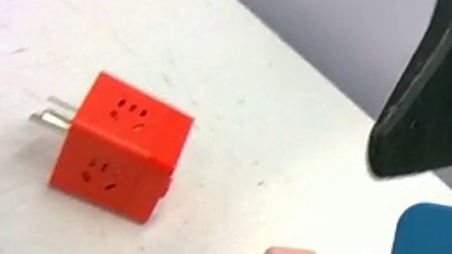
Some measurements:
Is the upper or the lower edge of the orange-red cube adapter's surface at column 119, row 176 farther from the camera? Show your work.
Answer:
Normal (right, down, forward): (-0.21, 0.56, -0.80)
Result: the lower edge
